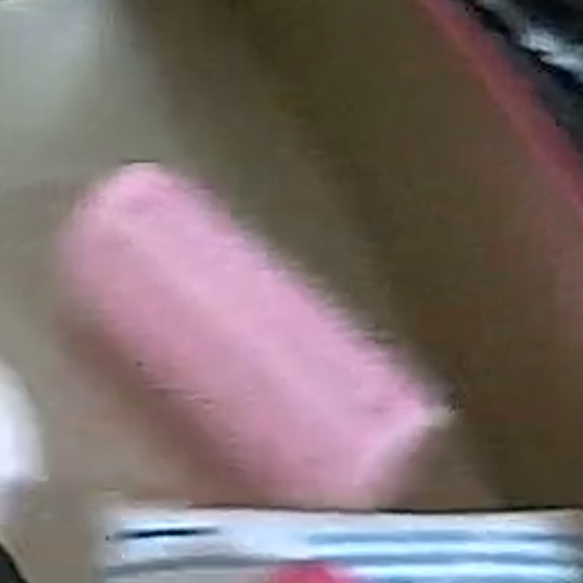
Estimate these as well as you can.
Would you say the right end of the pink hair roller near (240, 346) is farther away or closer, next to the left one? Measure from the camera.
closer
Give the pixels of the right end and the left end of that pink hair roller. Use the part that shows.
(391, 496) and (82, 199)
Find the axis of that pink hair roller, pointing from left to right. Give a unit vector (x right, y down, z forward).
x=0.71, y=0.59, z=-0.38
